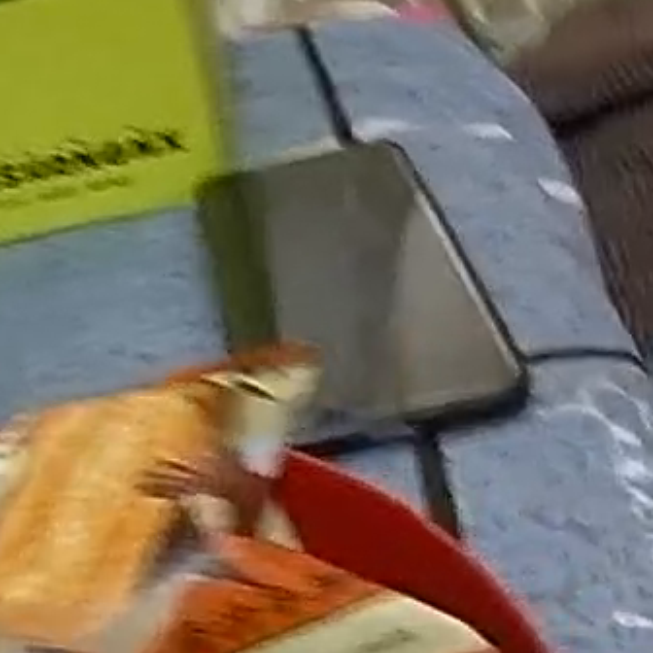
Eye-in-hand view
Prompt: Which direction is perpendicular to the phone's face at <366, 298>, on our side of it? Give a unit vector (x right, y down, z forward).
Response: [-0.19, -0.82, -0.54]

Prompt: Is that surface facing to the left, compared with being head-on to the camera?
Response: yep

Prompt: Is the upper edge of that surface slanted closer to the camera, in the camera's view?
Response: nope

